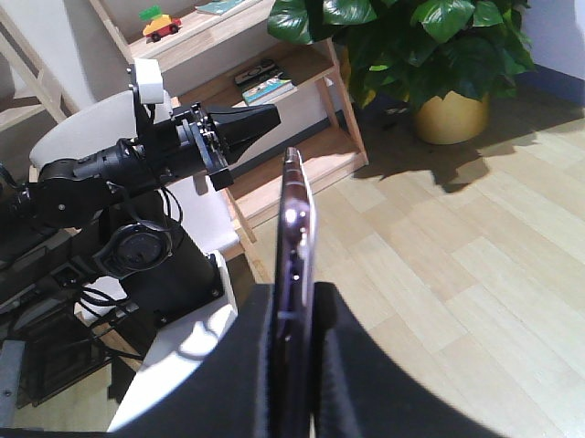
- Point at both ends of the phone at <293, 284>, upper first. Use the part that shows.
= <298, 148> and <288, 437>
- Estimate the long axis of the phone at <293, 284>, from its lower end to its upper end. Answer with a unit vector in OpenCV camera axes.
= x=0.03, y=-0.86, z=0.52
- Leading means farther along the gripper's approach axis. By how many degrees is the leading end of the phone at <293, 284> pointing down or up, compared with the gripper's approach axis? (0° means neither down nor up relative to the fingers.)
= 36° up
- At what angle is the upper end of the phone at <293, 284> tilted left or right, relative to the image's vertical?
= 2° right
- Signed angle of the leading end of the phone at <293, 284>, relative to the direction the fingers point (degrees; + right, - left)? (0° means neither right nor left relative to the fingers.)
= 2
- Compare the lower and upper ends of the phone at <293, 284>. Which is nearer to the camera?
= the lower end
